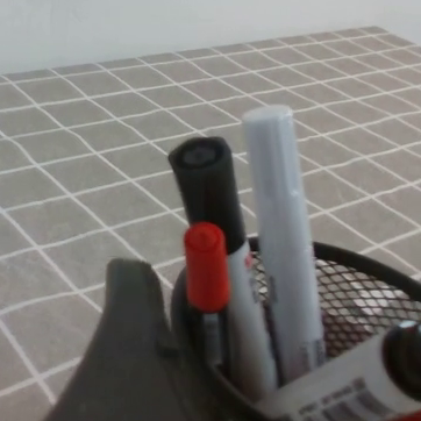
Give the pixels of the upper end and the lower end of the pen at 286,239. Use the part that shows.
266,106 and 308,381
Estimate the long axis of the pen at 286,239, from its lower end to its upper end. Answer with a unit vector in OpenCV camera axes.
[-0.15, -0.92, -0.36]
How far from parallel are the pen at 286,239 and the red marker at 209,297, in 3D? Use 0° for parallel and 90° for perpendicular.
27 deg
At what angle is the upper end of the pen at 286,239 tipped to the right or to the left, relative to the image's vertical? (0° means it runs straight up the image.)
9 deg left
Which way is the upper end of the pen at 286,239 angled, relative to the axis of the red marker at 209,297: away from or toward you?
away
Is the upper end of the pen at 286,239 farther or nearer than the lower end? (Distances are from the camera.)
nearer
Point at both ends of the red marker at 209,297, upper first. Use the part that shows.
203,222 and 215,376
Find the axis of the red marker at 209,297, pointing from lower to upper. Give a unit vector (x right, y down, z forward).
[-0.04, -0.67, -0.74]
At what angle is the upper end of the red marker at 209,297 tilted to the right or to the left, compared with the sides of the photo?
5 deg left
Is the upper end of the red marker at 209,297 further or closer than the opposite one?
closer
